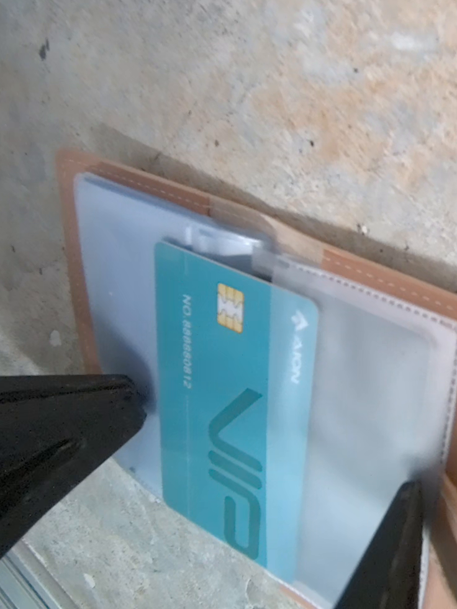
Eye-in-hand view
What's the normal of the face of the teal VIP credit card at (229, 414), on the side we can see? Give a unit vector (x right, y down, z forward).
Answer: [-0.77, 0.27, -0.58]
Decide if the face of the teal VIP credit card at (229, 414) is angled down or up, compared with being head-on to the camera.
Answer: down
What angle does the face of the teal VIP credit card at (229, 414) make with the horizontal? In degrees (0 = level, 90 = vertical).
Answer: 3 deg
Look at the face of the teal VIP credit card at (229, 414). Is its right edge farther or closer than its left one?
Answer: closer
